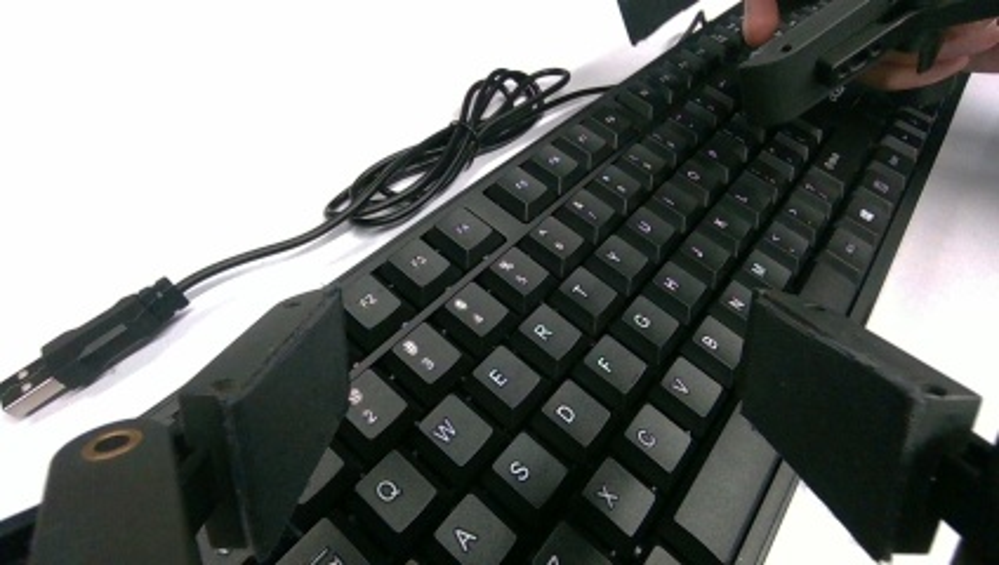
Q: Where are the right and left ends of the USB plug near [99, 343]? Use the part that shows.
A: [176, 289] and [3, 408]
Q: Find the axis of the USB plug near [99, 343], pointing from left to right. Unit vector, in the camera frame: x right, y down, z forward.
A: (0.63, -0.63, 0.45)
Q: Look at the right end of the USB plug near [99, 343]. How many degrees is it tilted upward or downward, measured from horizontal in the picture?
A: 34 degrees up.
